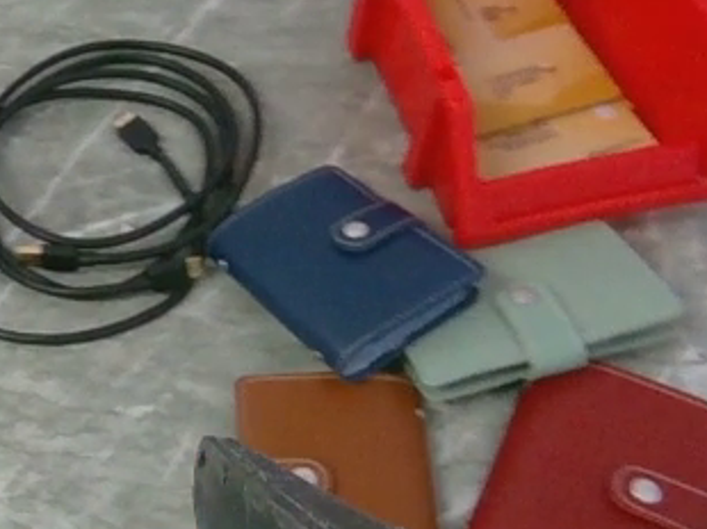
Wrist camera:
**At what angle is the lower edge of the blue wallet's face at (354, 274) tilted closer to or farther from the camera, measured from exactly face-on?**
39 degrees closer to the camera

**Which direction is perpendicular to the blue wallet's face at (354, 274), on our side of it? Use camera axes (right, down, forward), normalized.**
(-0.14, -0.63, -0.76)

